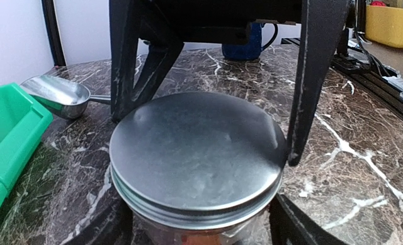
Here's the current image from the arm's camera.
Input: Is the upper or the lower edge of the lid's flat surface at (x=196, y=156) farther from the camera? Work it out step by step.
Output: Normal (right, down, forward): x=-0.04, y=-0.80, z=-0.60
Result: upper
